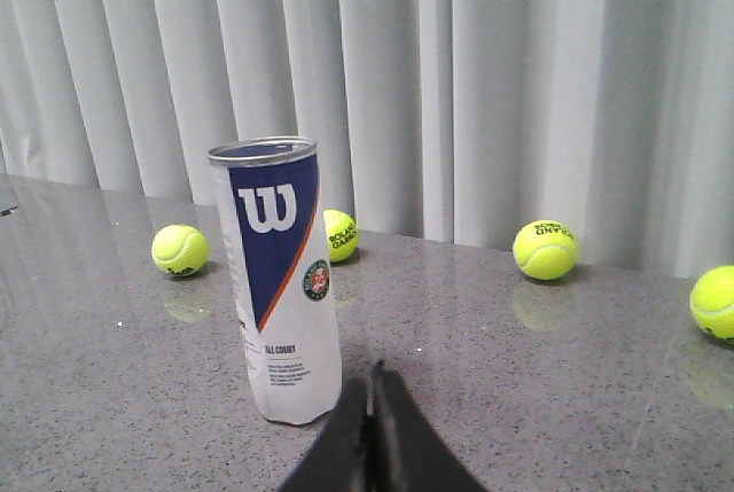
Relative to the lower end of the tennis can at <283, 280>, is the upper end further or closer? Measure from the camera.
closer
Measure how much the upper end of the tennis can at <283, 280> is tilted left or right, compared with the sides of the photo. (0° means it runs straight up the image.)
10° left
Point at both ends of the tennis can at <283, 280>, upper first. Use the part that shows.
<259, 138> and <307, 422>
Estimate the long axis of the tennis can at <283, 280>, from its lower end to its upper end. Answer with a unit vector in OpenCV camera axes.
[-0.08, -0.91, -0.41]
